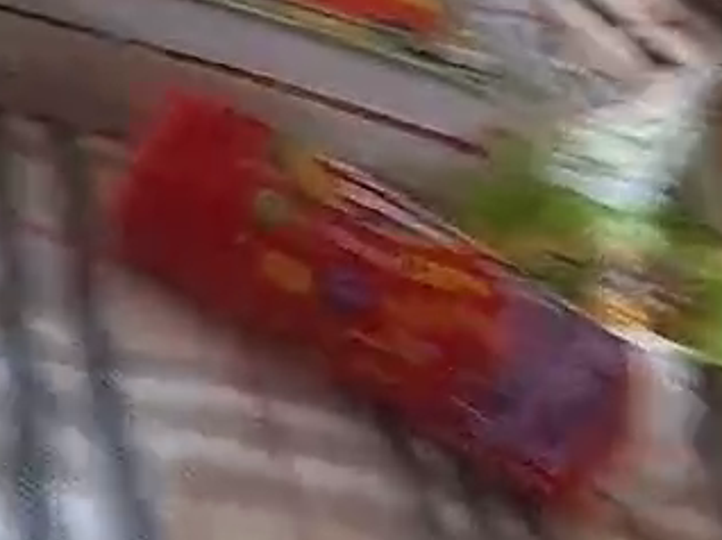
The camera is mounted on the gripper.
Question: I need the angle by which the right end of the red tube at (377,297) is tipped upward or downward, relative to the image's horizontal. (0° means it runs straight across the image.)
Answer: Downward by 31°.

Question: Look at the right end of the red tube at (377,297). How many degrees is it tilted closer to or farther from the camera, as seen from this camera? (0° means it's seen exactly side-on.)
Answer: Farther from the camera by 3°.

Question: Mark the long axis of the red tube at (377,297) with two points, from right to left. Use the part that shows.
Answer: (615,453) and (128,156)

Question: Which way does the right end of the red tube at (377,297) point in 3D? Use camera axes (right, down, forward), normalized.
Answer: [0.88, 0.48, 0.03]

